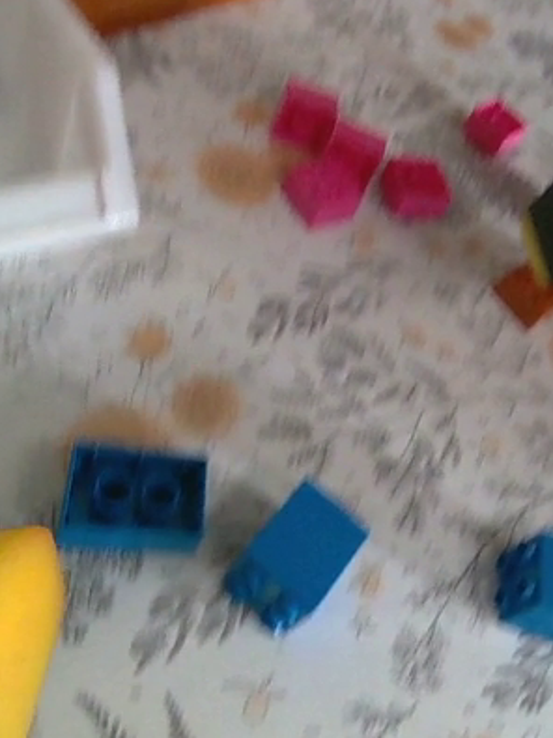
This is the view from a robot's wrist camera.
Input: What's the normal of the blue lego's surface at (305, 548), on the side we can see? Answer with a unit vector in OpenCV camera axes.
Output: [0.28, -0.50, -0.82]
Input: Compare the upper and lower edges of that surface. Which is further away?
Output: Upper
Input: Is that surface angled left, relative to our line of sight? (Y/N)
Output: N
